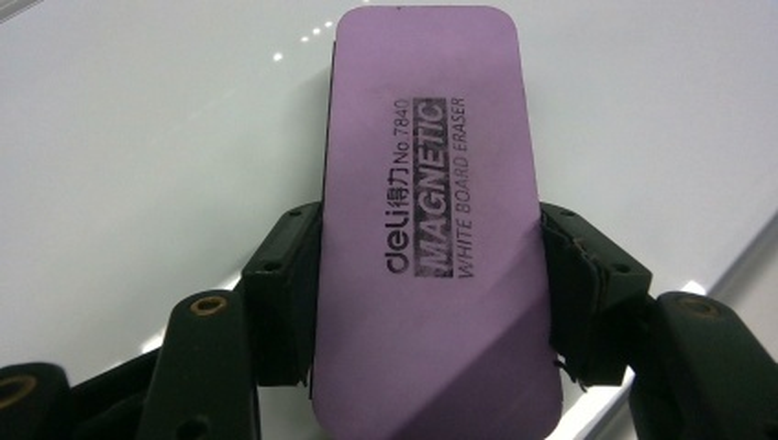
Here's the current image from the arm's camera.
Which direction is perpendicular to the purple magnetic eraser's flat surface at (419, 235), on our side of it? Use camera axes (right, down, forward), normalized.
x=-0.02, y=-0.31, z=-0.95
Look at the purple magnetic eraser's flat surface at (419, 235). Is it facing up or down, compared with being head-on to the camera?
up
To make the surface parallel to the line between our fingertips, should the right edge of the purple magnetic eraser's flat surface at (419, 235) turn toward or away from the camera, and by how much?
turn it 1 deg away from the camera
